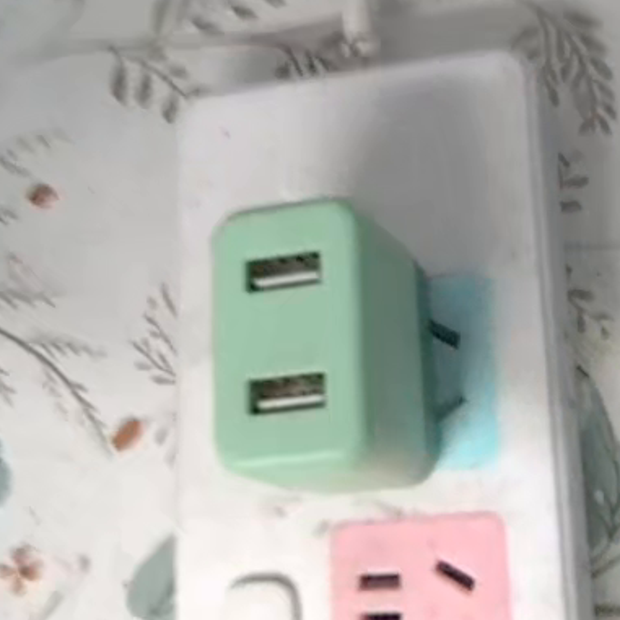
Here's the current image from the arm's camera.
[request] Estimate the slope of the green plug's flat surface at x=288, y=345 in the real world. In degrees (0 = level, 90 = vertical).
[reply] 2°
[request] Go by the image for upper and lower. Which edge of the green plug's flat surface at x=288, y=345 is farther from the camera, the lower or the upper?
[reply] the upper edge
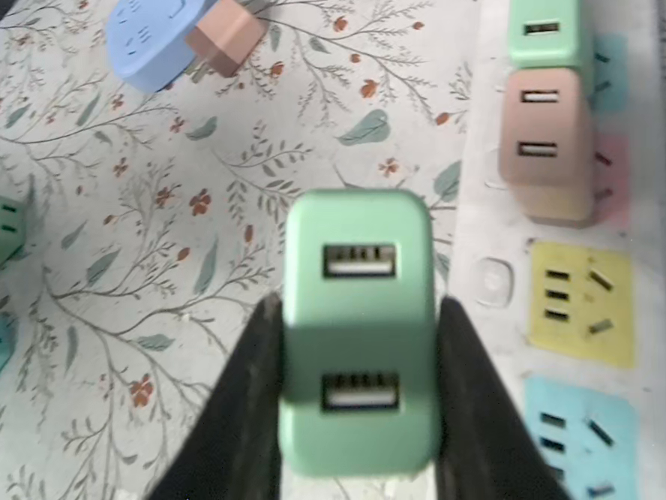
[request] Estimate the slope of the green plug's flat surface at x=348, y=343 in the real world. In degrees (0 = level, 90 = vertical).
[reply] 33°
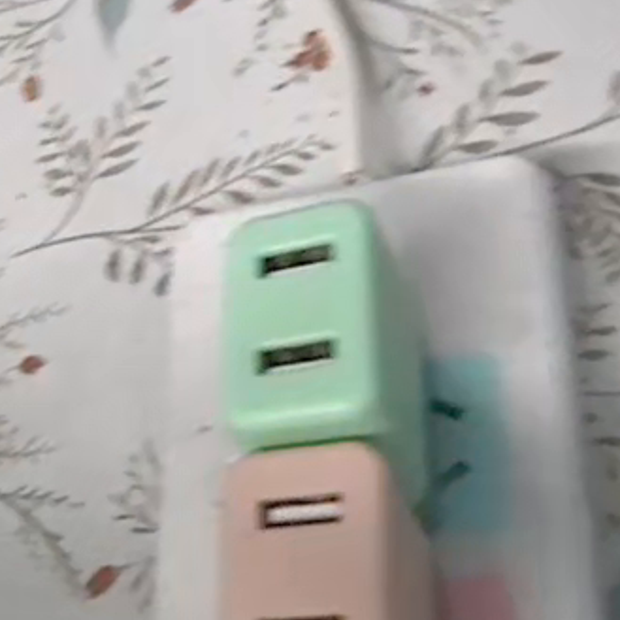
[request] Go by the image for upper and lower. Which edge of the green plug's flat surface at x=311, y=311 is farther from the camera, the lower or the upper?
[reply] the upper edge
